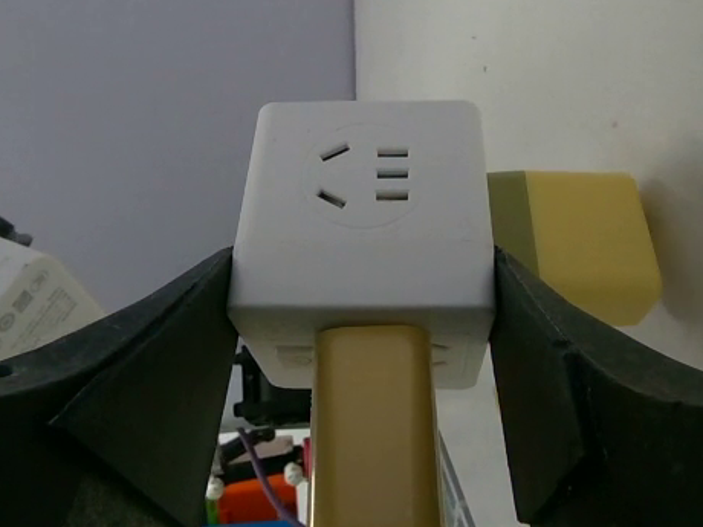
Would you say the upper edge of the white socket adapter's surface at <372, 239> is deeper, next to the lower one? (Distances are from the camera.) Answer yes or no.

yes

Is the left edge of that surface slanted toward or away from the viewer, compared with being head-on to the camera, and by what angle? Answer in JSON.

{"direction": "none", "degrees": 0}

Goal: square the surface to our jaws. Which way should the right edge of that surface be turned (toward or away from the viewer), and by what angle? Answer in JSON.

{"turn": "toward", "degrees": 1}

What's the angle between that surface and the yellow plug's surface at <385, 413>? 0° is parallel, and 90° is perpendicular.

2°

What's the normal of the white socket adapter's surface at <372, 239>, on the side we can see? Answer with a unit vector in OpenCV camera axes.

(-0.03, -0.47, -0.88)

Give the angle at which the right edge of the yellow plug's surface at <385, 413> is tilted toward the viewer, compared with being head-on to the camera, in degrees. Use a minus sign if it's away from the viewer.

1

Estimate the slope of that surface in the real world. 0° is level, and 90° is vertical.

83°

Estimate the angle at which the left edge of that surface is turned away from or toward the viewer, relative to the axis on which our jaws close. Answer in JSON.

{"direction": "away", "degrees": 1}

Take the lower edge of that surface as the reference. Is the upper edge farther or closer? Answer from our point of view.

farther

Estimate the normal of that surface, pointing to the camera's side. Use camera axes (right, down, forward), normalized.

(-0.07, -0.45, -0.89)

